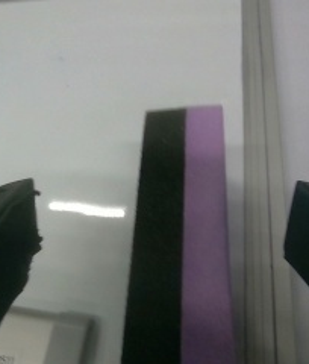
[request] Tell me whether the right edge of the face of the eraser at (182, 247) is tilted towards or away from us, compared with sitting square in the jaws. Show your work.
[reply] Normal (right, down, forward): (-0.18, -0.49, -0.85)
Line between the fingertips: (1.00, 0.01, 0.09)
Result: Towards us
